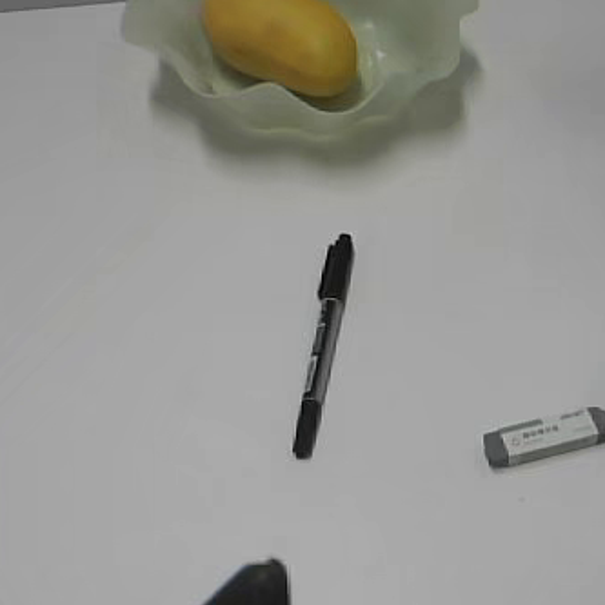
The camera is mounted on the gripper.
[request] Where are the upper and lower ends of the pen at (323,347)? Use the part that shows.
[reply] (344,234) and (302,459)
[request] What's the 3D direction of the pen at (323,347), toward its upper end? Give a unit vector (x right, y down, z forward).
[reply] x=0.16, y=-0.74, z=0.65
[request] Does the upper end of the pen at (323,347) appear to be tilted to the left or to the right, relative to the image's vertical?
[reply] Right
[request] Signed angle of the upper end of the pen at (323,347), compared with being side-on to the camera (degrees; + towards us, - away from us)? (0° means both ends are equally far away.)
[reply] -39
